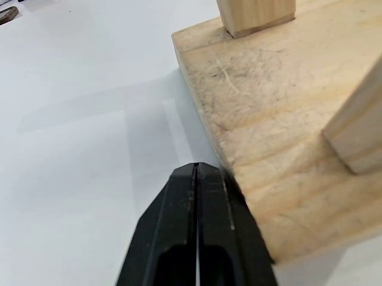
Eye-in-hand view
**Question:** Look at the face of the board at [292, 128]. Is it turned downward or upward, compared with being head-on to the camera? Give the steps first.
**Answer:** Normal (right, down, forward): (-0.17, -0.51, -0.84)
Result: Upward

